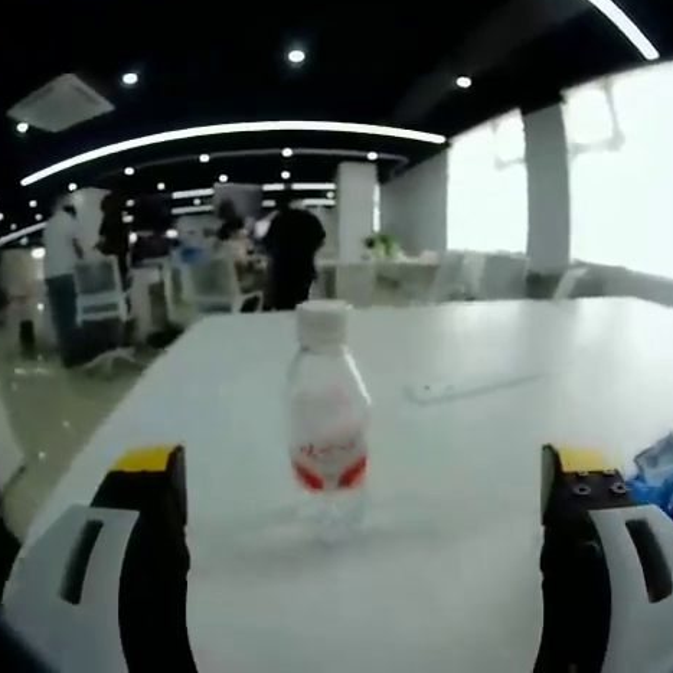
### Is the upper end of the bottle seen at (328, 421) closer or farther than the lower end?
Closer

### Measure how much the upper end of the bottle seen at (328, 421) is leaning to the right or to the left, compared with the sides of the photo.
5 degrees left

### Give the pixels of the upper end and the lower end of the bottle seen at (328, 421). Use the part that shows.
(320, 300) and (340, 540)

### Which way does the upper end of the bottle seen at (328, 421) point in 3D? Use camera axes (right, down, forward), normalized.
[-0.05, -0.99, -0.13]

